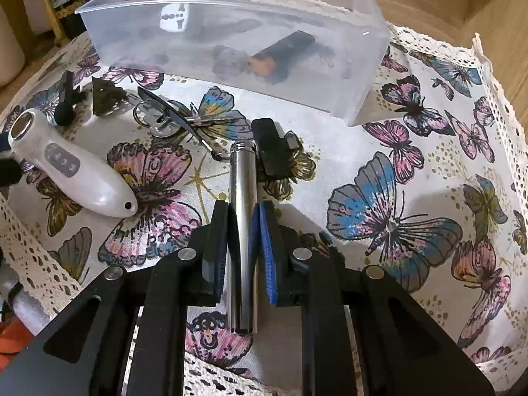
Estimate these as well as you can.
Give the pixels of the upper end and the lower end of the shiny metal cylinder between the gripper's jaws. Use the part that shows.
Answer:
[242, 140] and [241, 332]
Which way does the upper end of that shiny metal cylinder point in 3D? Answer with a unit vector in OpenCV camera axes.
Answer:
(-0.04, -0.92, 0.39)
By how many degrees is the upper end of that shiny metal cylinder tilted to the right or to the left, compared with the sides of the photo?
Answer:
0°
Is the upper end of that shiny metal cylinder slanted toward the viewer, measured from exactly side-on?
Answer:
no
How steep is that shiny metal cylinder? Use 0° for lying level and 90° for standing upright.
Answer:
0°
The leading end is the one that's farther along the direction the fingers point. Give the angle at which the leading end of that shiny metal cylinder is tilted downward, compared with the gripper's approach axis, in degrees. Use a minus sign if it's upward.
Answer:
-41
